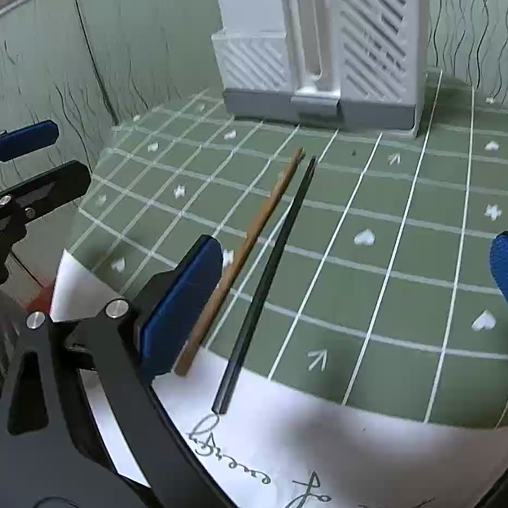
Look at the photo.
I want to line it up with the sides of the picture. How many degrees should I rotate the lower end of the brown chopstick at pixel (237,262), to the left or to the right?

turn it right by 29 degrees

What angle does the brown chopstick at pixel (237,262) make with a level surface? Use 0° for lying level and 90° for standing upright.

1 degree

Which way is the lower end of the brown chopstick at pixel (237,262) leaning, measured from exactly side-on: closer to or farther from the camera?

closer

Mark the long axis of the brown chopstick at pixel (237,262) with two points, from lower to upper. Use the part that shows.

(177,375) and (303,149)

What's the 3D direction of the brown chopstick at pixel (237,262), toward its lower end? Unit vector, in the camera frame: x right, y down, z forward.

x=-0.44, y=0.80, z=-0.42

